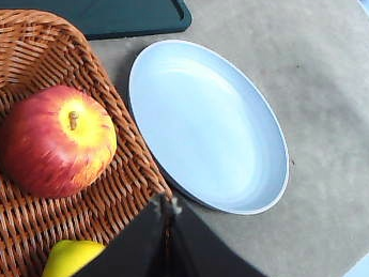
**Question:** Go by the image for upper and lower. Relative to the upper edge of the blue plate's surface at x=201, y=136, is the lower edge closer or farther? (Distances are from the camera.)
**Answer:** Closer

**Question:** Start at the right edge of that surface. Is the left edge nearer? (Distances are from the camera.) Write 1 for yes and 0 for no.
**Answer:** 1

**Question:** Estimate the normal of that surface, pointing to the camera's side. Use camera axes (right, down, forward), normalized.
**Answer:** x=0.57, y=-0.48, z=-0.67

